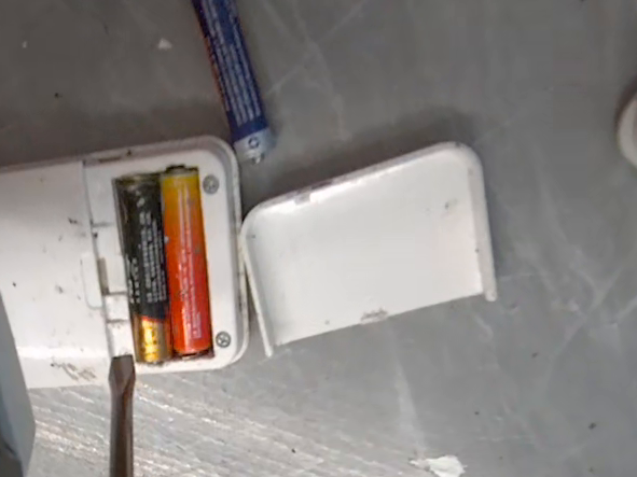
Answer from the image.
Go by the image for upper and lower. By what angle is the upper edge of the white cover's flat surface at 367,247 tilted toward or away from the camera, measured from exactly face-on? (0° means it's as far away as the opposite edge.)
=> 6 degrees toward
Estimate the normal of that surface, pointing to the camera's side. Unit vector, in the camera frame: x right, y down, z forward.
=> [-0.01, 0.08, -1.00]
